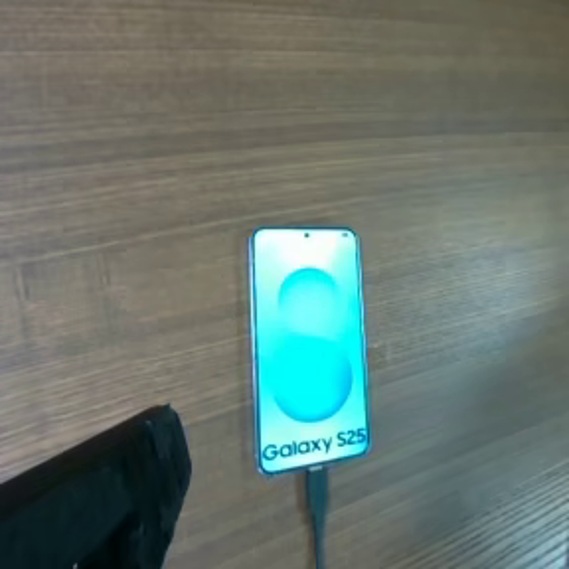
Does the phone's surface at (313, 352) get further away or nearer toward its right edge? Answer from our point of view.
further away
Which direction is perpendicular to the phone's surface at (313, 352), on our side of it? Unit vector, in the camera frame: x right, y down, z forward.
[0.27, -0.09, -0.96]
